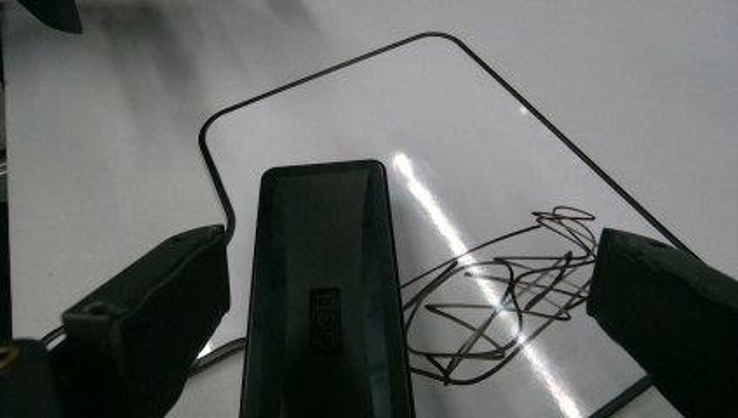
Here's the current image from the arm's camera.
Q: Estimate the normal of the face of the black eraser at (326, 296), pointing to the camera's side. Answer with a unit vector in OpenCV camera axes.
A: x=-0.04, y=-0.51, z=-0.86
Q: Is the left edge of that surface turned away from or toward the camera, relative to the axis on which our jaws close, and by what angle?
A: away by 3°
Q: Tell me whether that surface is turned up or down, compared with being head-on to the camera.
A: up
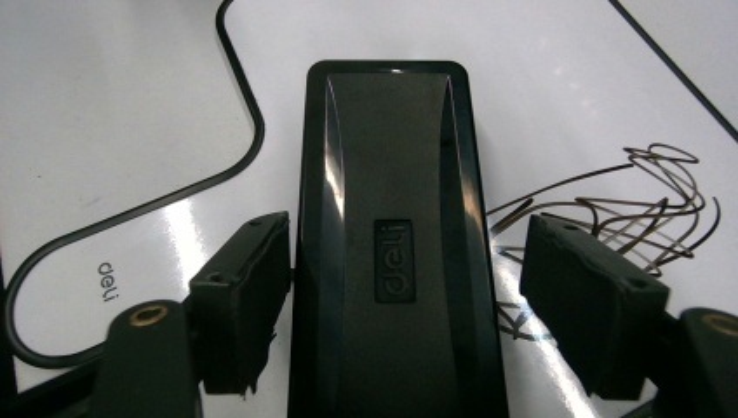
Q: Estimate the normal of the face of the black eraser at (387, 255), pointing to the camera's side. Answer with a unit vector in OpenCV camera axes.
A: x=0.01, y=-0.34, z=-0.94
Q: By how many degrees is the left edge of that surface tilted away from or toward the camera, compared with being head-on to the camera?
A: toward by 3°
